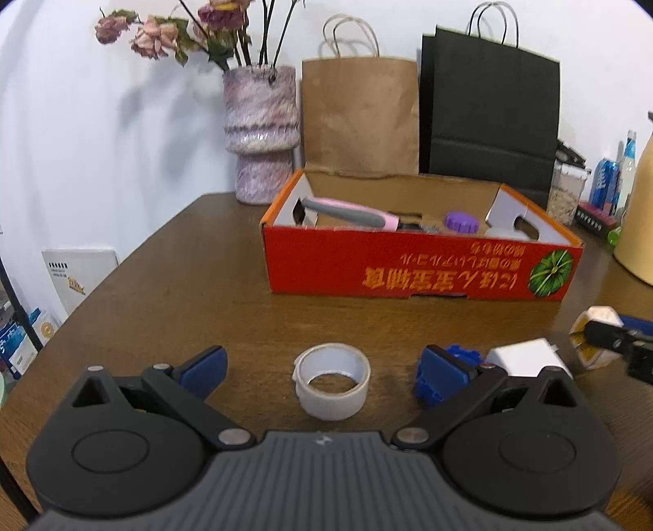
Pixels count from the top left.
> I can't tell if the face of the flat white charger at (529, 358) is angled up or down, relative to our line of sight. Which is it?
up
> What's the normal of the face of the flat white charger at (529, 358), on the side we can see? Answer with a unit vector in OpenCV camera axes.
(0.01, -0.86, -0.51)
